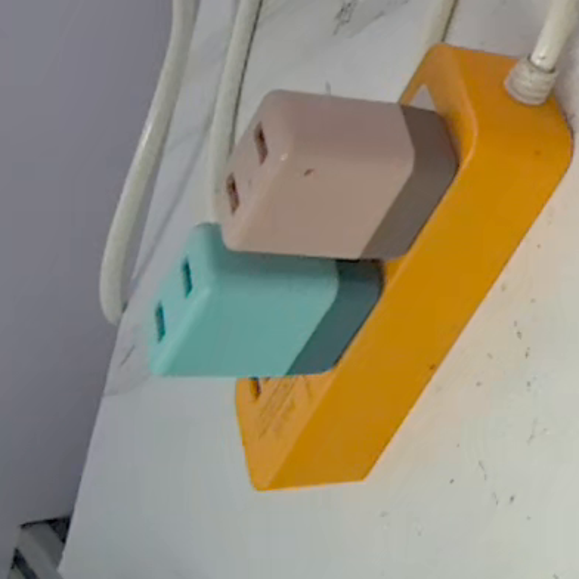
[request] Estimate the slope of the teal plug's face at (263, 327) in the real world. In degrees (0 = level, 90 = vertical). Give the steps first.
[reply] Normal (right, down, forward): (0.18, 0.68, -0.71)
Up: (-0.93, -0.07, -0.36)
Result: 87°.
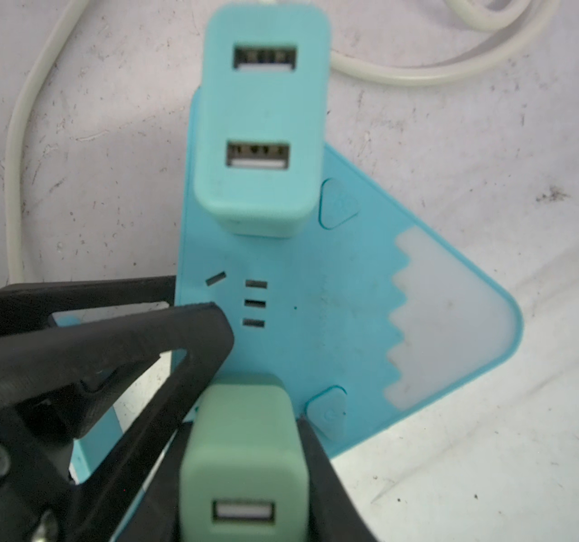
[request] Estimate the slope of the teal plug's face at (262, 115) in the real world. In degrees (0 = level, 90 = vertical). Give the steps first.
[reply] Normal (right, down, forward): (0.09, 0.03, -1.00)
Up: (0.03, 0.07, -1.00)
Result: 4°.
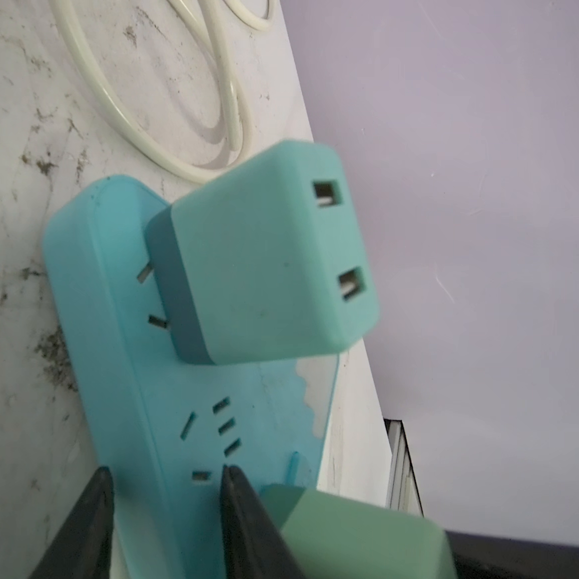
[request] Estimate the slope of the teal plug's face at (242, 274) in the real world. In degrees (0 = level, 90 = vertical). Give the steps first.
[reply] Normal (right, down, forward): (-0.38, 0.20, -0.90)
Up: (0.91, -0.15, -0.38)
Result: 88°.
